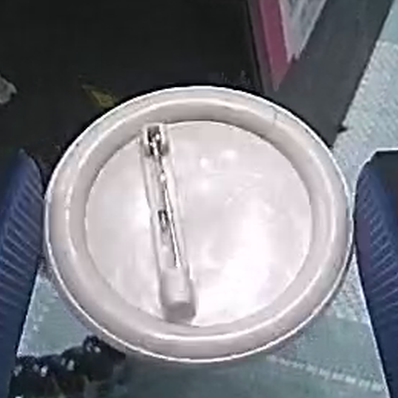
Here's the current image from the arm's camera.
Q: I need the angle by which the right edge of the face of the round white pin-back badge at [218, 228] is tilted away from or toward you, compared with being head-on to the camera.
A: 4 degrees toward.
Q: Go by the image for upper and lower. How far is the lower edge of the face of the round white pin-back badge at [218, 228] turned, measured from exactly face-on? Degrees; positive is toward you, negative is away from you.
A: 21
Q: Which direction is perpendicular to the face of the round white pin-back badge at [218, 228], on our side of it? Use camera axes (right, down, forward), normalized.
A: [-0.08, -0.39, -0.92]
